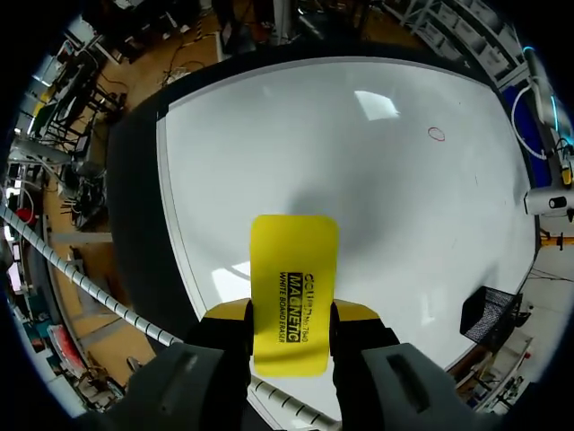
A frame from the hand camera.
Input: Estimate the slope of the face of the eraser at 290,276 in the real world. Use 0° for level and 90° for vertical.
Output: 8 degrees.
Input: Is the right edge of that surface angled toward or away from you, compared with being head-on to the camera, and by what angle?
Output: Away by 7 degrees.
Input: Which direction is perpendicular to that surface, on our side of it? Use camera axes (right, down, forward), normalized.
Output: x=0.10, y=-0.14, z=-0.99
